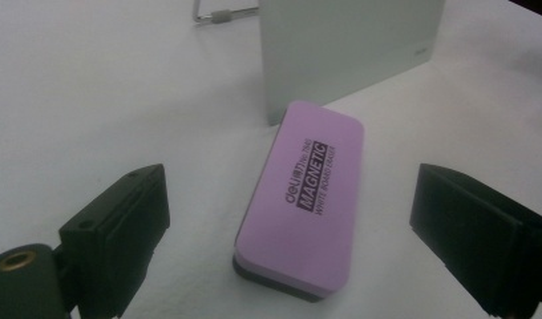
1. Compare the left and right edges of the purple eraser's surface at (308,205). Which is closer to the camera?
left
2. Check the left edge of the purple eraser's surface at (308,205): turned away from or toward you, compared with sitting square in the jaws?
toward
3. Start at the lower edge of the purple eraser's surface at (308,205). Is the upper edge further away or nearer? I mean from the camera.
further away
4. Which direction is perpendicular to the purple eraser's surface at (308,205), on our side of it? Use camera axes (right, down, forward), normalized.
x=0.18, y=-0.60, z=-0.78
